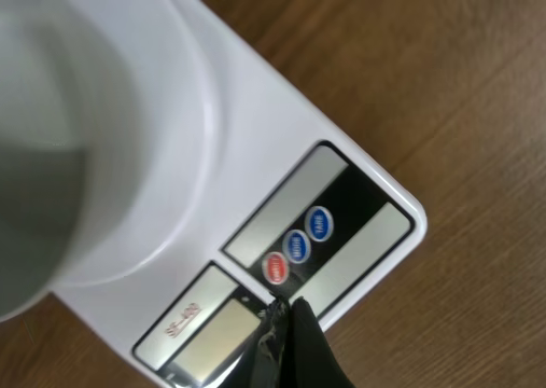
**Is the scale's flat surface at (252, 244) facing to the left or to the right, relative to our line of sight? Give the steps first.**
Normal (right, down, forward): [-0.15, 0.21, -0.97]
Result: left

